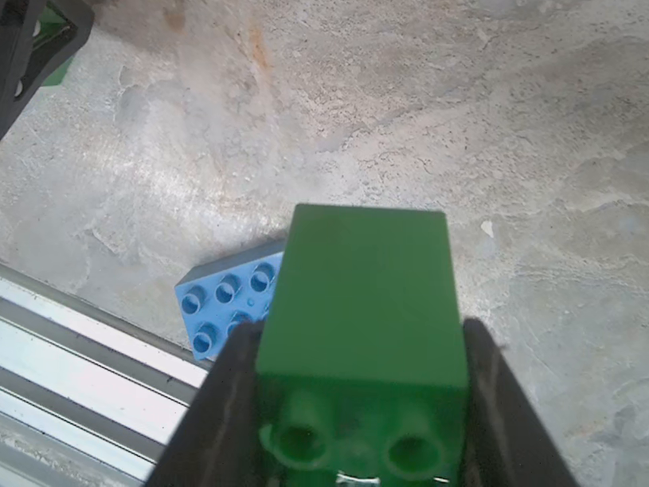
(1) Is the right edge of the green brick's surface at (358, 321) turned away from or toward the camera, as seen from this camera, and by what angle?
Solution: 0 degrees
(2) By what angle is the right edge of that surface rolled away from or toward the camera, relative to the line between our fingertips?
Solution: 1 degree toward the camera
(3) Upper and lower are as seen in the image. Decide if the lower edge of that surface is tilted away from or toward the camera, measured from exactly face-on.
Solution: toward the camera
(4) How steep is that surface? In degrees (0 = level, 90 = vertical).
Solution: 70 degrees
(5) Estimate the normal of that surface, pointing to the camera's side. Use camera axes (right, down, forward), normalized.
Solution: (-0.03, -0.78, -0.63)
